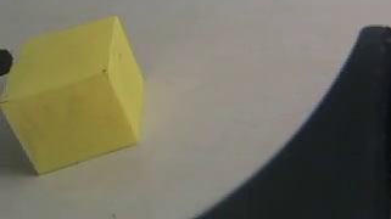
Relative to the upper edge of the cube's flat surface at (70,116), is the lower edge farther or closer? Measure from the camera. farther
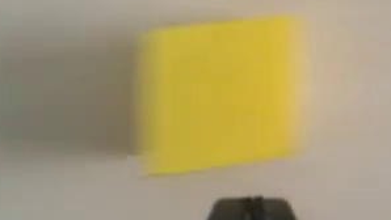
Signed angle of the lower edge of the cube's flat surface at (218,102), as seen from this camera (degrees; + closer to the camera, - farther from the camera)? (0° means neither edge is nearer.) 1
